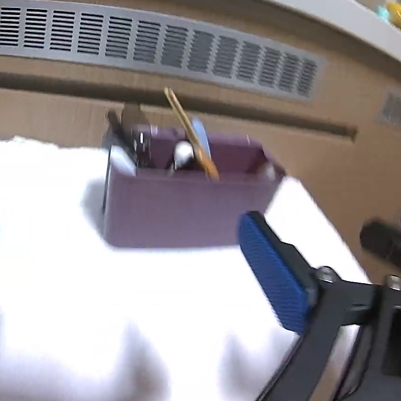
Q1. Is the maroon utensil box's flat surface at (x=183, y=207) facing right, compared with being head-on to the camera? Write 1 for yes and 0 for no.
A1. 1

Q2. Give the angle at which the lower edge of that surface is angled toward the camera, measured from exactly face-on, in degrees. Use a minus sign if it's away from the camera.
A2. -43

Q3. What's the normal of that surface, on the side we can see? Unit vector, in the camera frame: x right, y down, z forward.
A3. (0.28, 0.65, -0.71)

